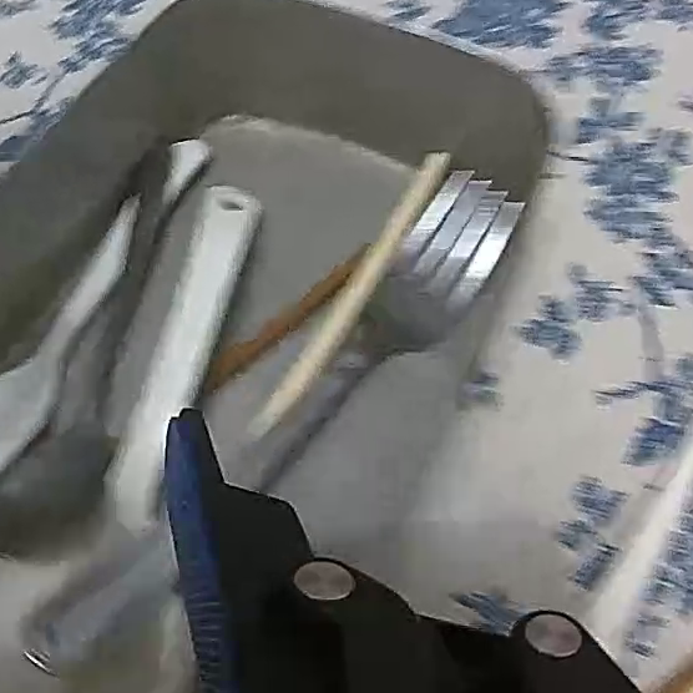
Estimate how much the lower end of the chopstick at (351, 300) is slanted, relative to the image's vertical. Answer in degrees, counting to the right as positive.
-33
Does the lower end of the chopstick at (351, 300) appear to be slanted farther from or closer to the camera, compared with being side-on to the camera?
Closer to the camera.
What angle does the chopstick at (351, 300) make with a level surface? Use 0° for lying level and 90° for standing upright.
2 deg.
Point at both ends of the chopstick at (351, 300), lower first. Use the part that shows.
(254, 444) and (441, 151)
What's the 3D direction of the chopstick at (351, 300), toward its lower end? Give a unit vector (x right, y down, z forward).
x=-0.46, y=0.72, z=-0.51
